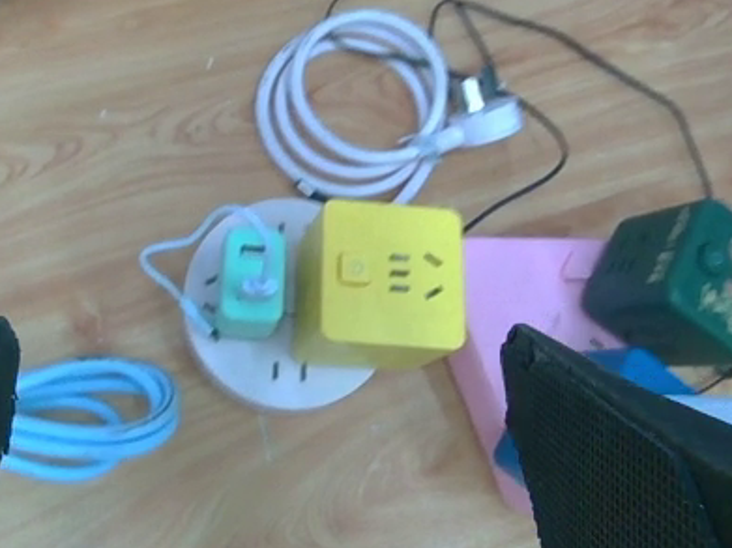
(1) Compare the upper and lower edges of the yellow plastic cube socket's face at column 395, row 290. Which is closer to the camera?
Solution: the lower edge
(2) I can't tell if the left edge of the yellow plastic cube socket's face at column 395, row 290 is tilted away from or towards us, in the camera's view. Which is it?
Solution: towards us
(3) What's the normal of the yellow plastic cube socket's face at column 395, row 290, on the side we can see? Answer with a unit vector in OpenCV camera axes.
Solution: x=0.27, y=-0.25, z=-0.93
